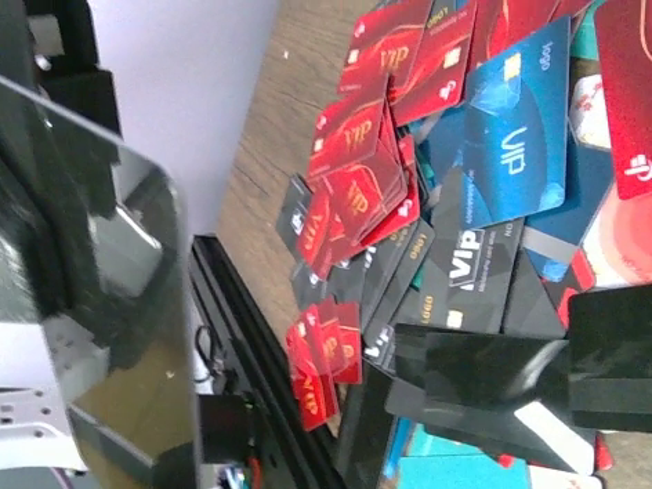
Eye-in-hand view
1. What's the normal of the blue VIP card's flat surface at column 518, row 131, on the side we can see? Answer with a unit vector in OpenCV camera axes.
(-0.83, -0.18, -0.53)
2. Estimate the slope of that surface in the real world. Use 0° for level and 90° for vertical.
4°
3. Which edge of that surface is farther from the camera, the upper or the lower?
upper
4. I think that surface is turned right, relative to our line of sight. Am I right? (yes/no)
no
